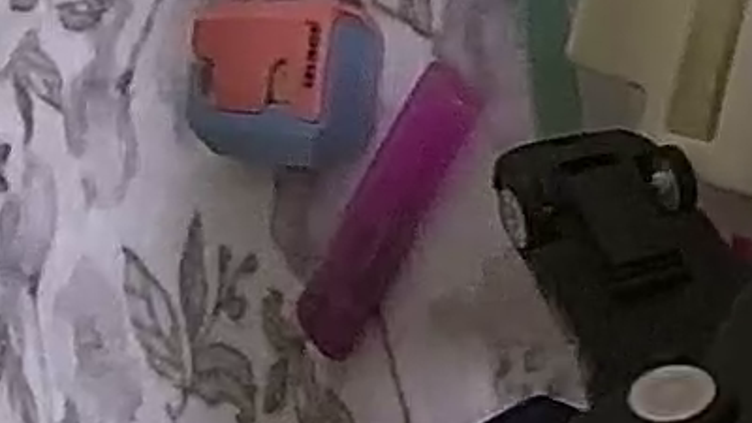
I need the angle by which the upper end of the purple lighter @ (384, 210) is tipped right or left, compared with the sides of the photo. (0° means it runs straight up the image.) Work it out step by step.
Ends: upper (458, 74); lower (317, 349)
Result: Right by 27 deg

